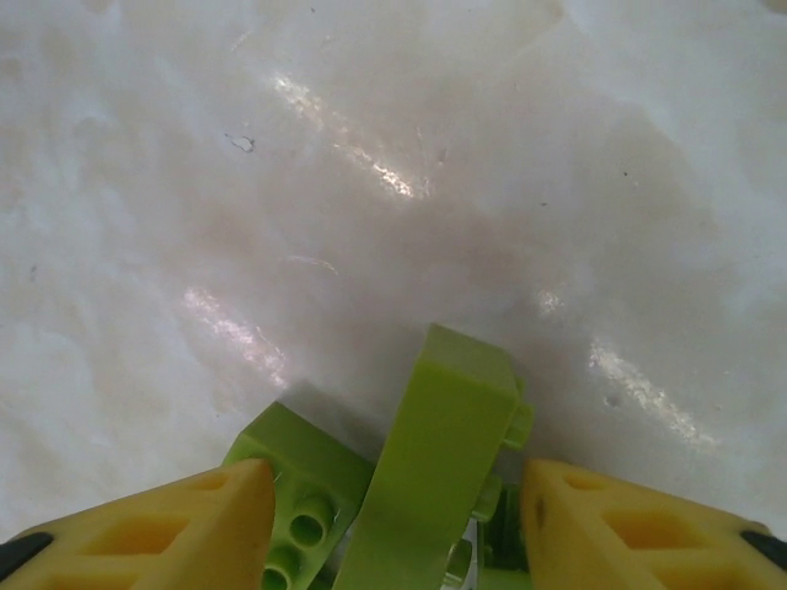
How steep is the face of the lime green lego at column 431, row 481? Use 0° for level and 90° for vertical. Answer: 1°.
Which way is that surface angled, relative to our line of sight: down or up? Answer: Down.
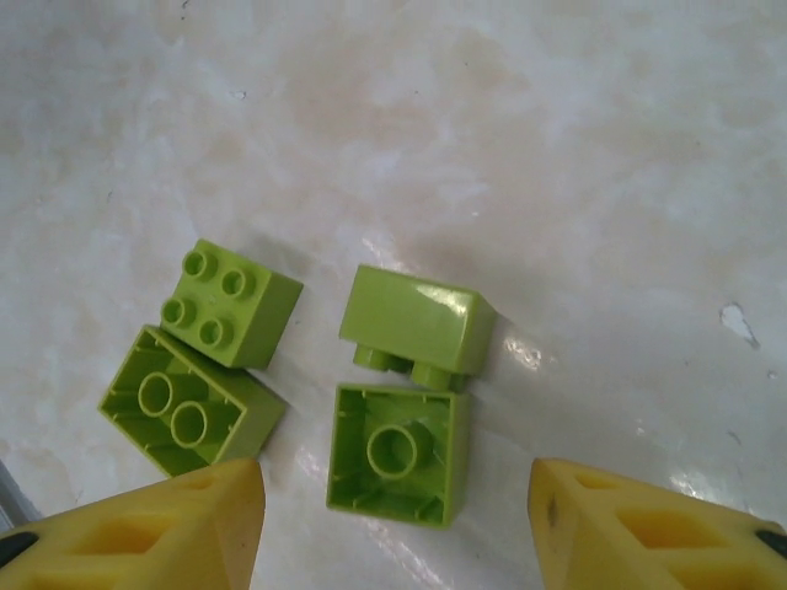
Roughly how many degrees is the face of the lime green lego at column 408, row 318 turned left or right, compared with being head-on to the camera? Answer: 17° left.
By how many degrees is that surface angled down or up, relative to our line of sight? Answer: 7° up.
